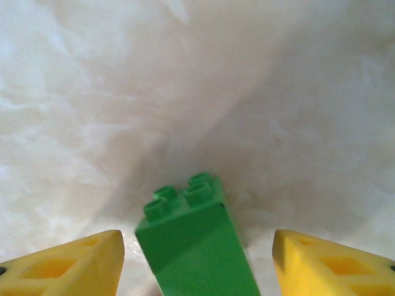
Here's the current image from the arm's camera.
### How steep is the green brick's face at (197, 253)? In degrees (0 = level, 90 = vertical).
2°

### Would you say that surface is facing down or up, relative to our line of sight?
Down

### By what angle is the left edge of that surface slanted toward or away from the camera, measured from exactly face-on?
Away by 4°

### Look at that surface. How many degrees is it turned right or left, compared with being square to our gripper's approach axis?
Left by 3°

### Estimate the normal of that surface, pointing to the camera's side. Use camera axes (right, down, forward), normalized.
x=-0.05, y=0.16, z=-0.99

